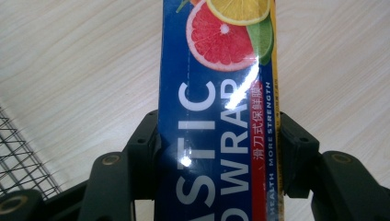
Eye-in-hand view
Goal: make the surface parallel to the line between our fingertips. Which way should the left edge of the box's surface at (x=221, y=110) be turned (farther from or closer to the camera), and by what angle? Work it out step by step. Normal (right, down, forward): x=-0.02, y=-0.12, z=-0.99
Line between the fingertips: x=1.00, y=0.01, z=0.00
Result: Turn it 1 degree closer to the camera.
